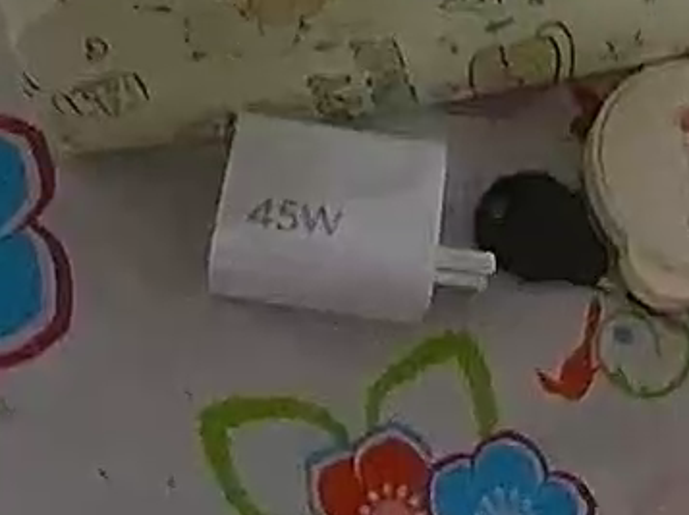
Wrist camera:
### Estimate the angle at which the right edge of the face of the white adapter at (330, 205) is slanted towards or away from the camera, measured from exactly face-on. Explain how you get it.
Normal (right, down, forward): (0.10, -0.41, -0.91)
Result: 6 degrees away from the camera.

